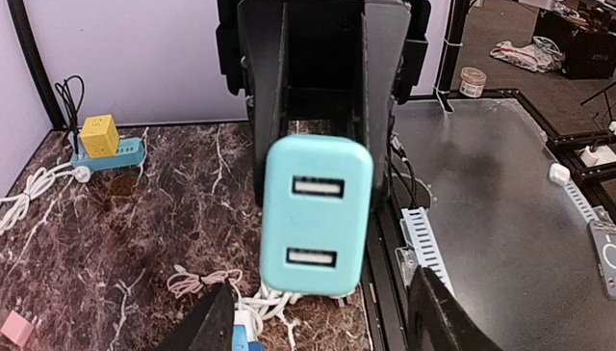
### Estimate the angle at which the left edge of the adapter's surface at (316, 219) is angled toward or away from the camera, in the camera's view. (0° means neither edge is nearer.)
1 degree away.

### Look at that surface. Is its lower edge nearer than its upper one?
No.

